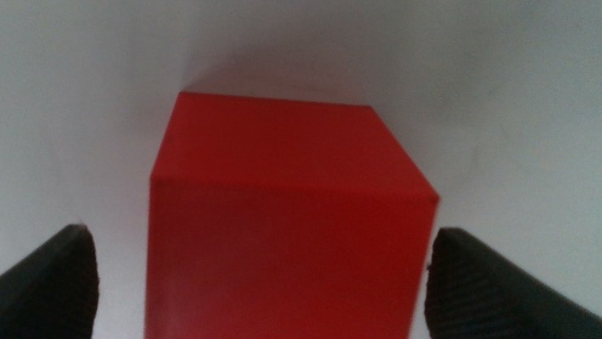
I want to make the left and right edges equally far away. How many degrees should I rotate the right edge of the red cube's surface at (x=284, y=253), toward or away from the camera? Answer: Turn it toward the camera by 6 deg.
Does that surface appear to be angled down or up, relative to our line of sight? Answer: Down.
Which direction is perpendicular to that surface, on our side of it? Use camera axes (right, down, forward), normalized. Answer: [0.13, 0.39, -0.91]
